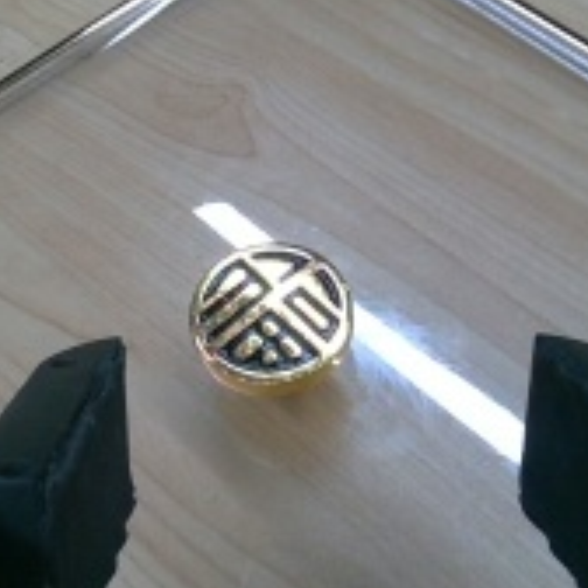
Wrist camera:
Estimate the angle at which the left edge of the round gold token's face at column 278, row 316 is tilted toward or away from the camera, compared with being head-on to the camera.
5° away.
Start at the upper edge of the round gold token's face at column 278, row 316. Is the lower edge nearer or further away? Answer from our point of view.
Nearer.
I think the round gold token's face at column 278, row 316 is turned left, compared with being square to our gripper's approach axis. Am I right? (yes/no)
Yes.
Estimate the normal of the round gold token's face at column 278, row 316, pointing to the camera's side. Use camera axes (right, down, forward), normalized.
(-0.06, -0.44, -0.89)
